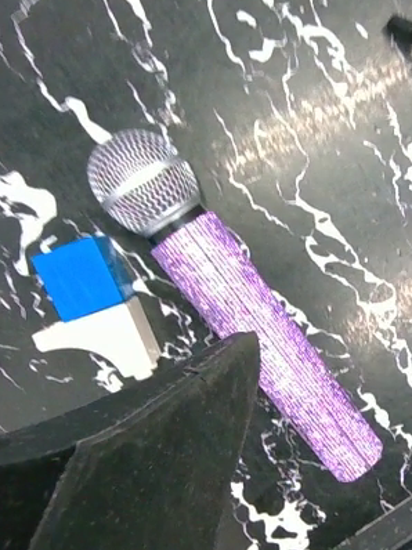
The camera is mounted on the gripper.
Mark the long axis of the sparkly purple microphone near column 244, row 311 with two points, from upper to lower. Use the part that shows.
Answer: column 107, row 138 and column 370, row 467
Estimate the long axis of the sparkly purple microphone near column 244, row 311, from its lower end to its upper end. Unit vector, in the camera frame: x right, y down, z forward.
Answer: [-0.60, -0.80, -0.06]
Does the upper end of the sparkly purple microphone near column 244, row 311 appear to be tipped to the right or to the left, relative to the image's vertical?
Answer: left
